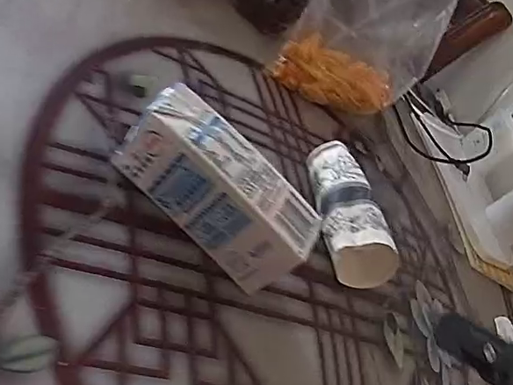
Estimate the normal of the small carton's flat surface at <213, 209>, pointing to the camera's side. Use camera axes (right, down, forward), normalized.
x=-0.36, y=0.51, z=-0.78
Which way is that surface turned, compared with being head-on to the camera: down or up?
down
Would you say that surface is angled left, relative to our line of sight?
yes
